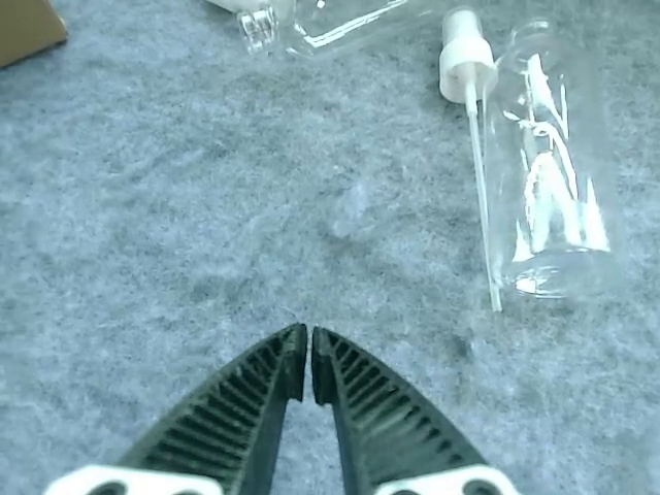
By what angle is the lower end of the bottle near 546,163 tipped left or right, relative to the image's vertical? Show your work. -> Ends: lower 549,297; upper 543,17
Result: 1 deg right
